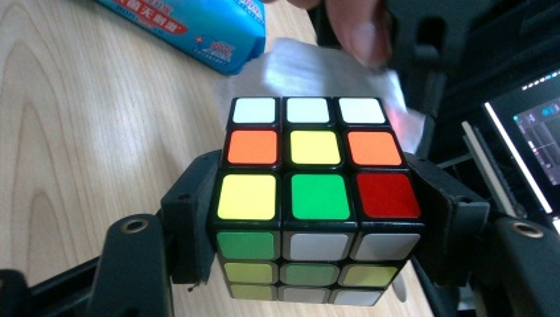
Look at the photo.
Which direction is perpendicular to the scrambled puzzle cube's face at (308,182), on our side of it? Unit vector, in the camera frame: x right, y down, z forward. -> x=-0.03, y=-0.65, z=-0.76
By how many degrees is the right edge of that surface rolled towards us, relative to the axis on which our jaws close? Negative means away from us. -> 2
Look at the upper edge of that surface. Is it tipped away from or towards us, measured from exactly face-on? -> Away
